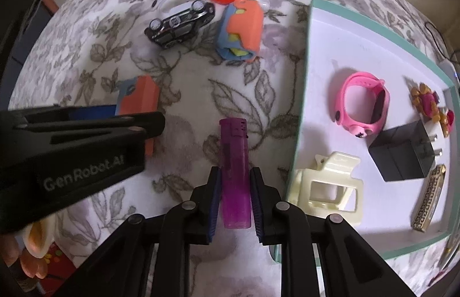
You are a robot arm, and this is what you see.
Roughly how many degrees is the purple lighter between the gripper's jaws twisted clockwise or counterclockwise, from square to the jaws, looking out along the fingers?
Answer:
1° counterclockwise
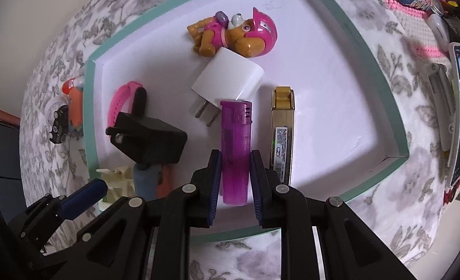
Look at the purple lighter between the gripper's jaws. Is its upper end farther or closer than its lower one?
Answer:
Closer
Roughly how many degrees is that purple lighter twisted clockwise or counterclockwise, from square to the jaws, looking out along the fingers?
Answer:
0°
